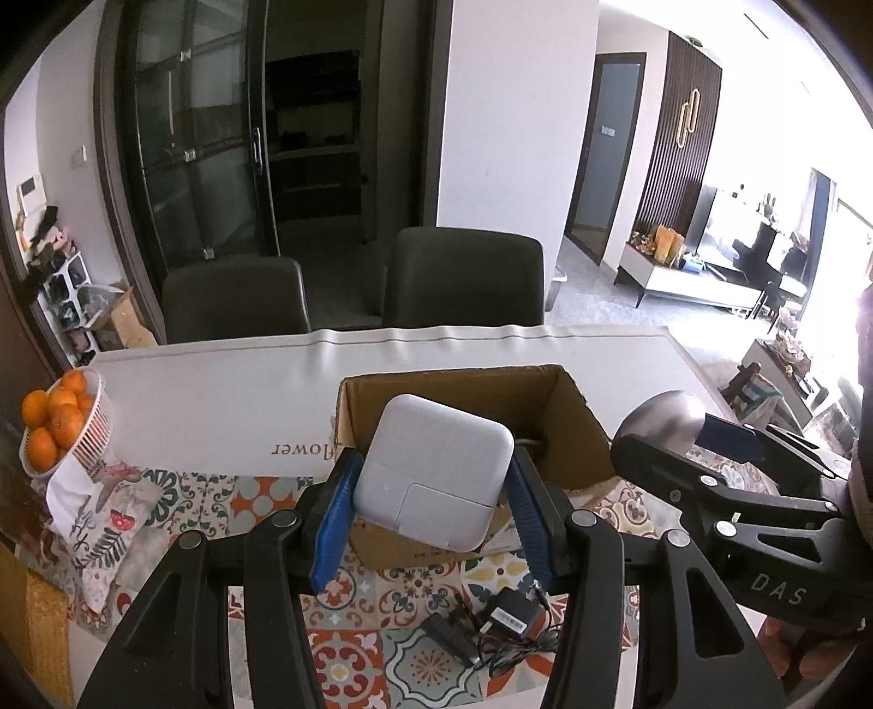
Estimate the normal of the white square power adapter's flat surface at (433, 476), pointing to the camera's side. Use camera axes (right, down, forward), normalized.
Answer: x=0.00, y=-0.38, z=-0.93
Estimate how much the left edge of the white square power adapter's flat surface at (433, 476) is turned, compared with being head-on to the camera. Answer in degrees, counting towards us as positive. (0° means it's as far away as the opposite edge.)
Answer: 0
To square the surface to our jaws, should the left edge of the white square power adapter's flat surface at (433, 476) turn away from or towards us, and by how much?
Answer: turn it towards us by 1°
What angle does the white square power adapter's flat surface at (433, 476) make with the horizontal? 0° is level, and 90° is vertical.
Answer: 27°
